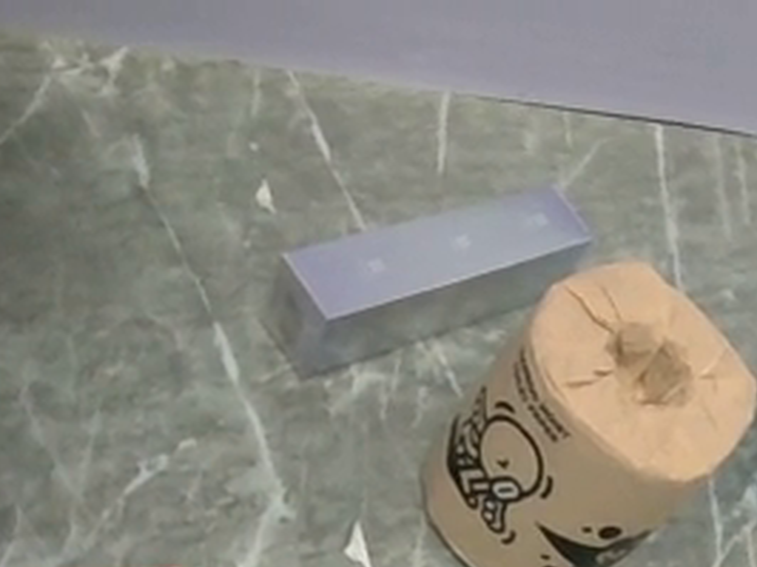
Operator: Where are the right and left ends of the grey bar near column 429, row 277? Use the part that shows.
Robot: column 589, row 224 and column 272, row 330
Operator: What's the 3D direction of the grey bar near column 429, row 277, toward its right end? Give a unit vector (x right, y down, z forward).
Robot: x=0.79, y=-0.26, z=0.56
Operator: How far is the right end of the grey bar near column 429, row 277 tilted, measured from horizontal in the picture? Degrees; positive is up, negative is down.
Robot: 18
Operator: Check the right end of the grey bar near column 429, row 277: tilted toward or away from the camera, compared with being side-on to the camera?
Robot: Away from the camera
